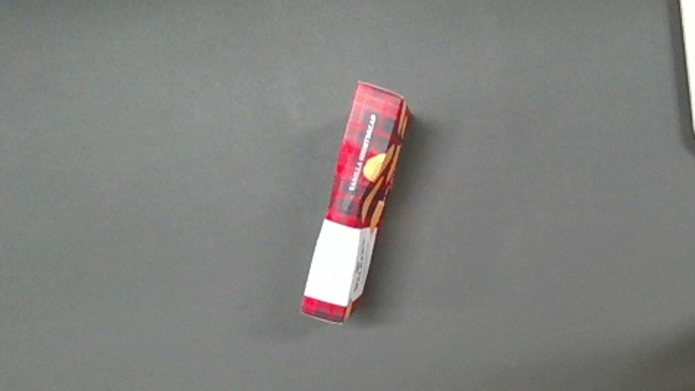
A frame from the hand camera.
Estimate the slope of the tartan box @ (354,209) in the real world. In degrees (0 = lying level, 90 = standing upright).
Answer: 1 degree
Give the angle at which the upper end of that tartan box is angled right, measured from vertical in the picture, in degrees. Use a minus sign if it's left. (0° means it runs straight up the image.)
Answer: 14
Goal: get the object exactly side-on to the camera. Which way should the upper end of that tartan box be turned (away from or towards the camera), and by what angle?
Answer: turn it 2 degrees away from the camera
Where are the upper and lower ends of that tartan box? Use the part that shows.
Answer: (384,90) and (326,320)
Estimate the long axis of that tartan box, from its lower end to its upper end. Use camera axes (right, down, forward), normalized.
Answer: x=0.26, y=-0.96, z=-0.02
